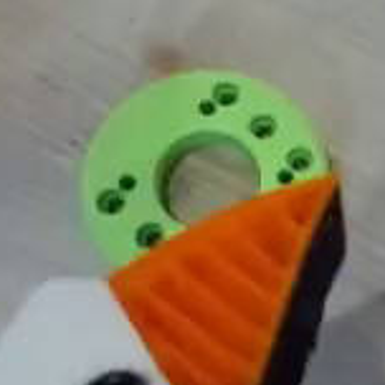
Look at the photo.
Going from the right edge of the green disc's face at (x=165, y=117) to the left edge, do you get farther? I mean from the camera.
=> yes
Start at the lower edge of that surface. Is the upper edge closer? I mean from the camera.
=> no
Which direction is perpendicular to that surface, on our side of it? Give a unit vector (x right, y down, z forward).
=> (-0.13, -0.22, -0.97)
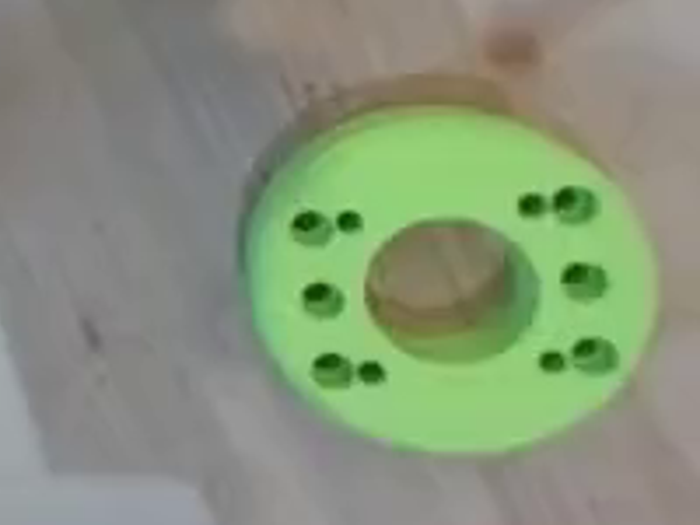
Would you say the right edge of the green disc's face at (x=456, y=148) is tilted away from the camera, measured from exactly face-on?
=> yes
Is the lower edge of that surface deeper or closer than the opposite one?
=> deeper
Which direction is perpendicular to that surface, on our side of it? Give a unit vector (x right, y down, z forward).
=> (0.21, 0.28, -0.94)
